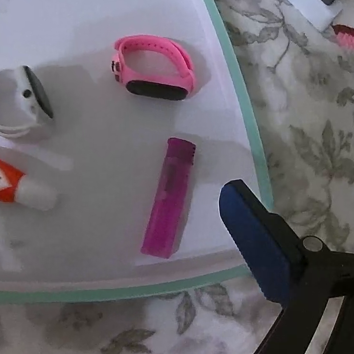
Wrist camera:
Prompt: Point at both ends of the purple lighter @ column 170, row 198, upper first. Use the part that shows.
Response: column 182, row 139 and column 154, row 256

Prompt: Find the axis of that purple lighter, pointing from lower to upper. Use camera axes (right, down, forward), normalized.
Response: x=0.20, y=-0.96, z=0.20

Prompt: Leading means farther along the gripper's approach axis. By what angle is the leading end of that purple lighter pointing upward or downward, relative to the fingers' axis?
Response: Up by 51 deg.

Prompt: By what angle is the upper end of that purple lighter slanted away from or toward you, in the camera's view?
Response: Away by 7 deg.

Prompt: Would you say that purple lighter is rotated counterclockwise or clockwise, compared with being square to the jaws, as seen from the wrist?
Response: CW.

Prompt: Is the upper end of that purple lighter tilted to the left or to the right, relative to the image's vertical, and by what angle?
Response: Right by 14 deg.

